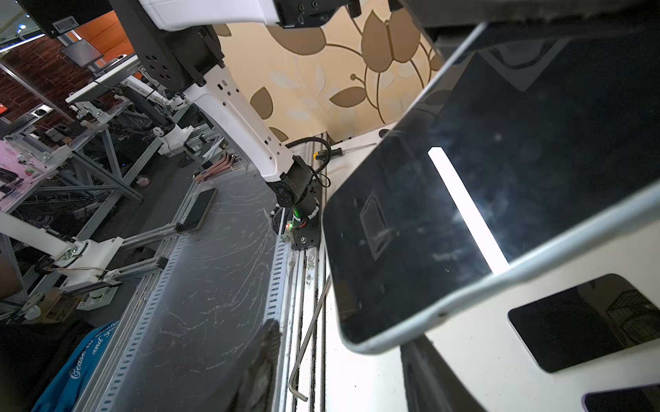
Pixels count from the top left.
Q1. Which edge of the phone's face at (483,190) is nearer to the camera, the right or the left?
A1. The right edge.

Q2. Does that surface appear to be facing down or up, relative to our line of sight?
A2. Up.

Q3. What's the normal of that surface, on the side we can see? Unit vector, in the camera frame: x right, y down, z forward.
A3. (-0.78, -0.37, -0.50)

